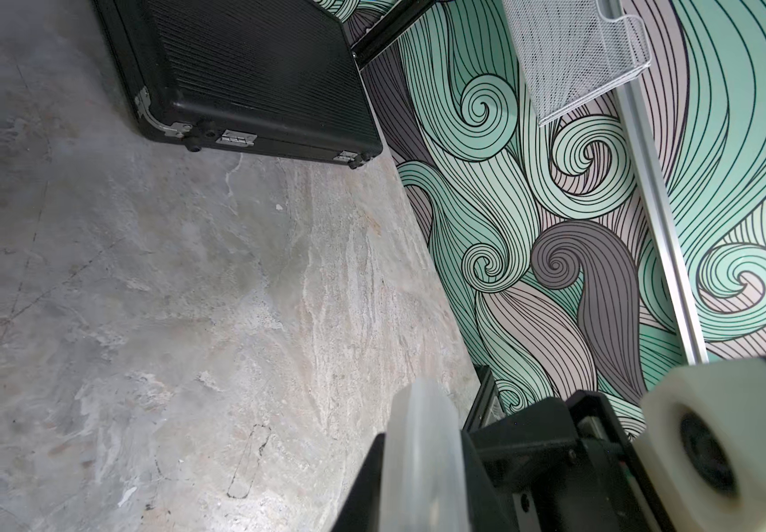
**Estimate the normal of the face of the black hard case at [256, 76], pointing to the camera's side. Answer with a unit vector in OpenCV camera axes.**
x=0.75, y=-0.26, z=-0.61

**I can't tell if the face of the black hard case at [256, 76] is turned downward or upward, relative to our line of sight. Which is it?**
up

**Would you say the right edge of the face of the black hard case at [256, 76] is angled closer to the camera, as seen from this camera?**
no

